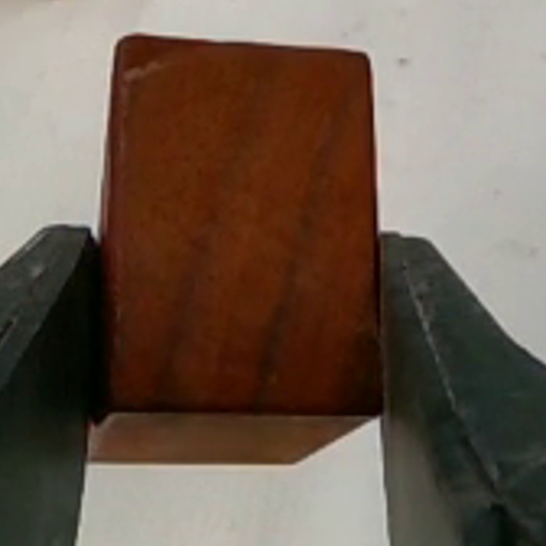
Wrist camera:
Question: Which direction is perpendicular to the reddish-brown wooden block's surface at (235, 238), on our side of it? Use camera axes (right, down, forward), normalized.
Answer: x=0.14, y=-0.26, z=-0.96

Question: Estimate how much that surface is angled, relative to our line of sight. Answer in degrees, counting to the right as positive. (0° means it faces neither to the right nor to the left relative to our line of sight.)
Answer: 7

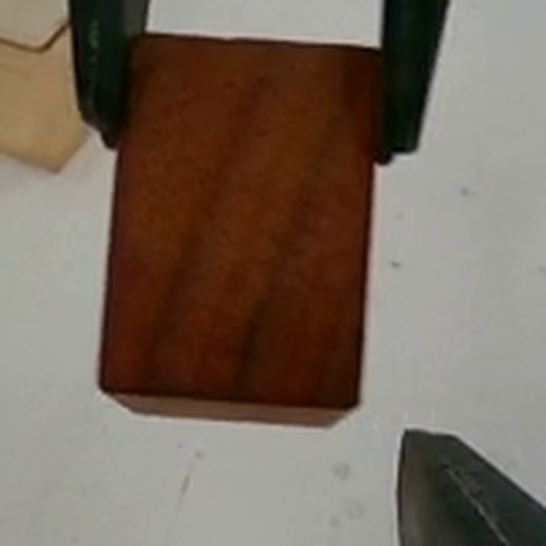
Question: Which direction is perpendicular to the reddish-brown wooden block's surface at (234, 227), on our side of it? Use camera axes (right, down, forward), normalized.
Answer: x=-0.02, y=-0.11, z=-0.99

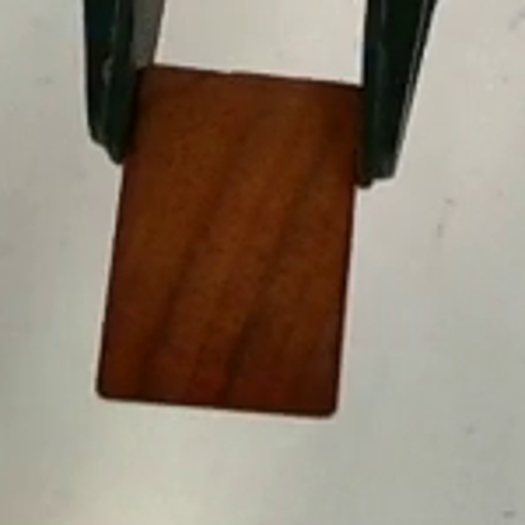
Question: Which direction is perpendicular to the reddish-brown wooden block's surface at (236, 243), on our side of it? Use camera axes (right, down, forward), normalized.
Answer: x=-0.04, y=-0.11, z=-0.99

